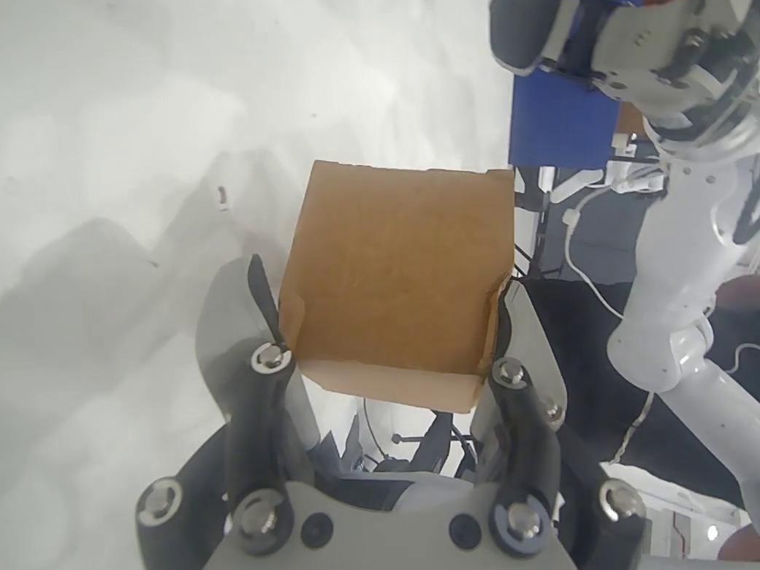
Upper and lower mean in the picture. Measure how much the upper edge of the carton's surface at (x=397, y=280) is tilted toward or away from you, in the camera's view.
24° away from me.
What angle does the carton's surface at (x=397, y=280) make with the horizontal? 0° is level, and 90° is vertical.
68°.
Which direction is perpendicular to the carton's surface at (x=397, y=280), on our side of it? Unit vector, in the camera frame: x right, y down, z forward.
x=-0.03, y=-0.40, z=-0.92
